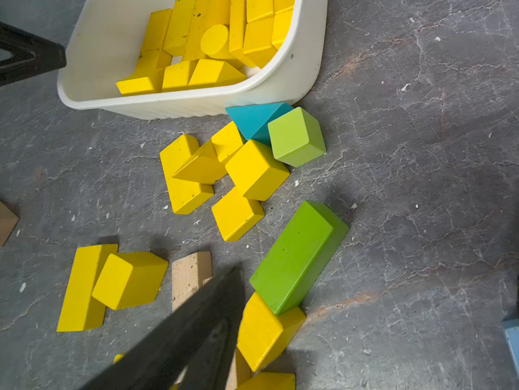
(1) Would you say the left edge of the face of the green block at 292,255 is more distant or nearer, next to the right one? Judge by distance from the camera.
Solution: more distant
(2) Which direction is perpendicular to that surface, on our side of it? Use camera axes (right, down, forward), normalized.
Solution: (-0.61, -0.15, -0.78)
